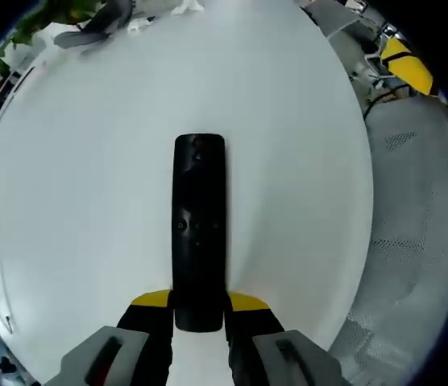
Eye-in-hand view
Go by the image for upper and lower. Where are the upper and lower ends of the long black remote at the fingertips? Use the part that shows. column 198, row 133 and column 200, row 331
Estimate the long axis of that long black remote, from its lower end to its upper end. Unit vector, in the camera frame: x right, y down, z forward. x=-0.03, y=-0.99, z=0.16
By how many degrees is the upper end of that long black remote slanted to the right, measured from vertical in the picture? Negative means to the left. -1
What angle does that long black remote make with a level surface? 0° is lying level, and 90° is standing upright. 1°
